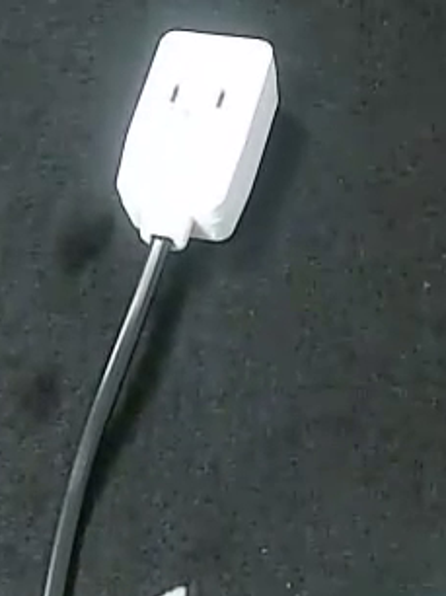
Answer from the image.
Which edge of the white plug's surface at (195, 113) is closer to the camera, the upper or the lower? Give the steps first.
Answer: Normal (right, down, forward): (-0.16, -0.46, -0.87)
Result: The lower edge
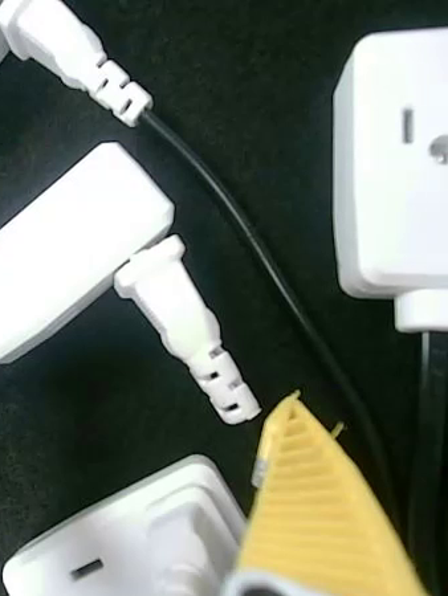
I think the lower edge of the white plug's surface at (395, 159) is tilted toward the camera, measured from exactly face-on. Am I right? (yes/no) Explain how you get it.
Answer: Normal (right, down, forward): (-0.01, -0.14, -0.99)
Result: Yes
